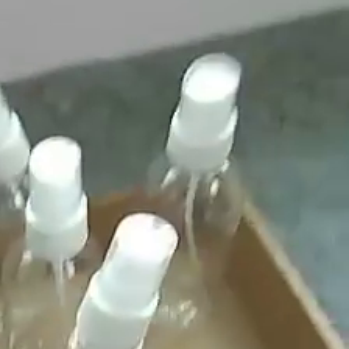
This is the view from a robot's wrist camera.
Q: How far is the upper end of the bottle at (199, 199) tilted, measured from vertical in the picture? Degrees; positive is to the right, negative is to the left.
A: 3
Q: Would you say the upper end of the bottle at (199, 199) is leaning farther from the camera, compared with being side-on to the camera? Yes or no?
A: No.
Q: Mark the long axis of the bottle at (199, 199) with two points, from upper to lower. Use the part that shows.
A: (206, 55) and (193, 335)
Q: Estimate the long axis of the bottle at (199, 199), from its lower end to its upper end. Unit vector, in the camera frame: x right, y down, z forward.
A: [-0.02, -0.60, -0.80]
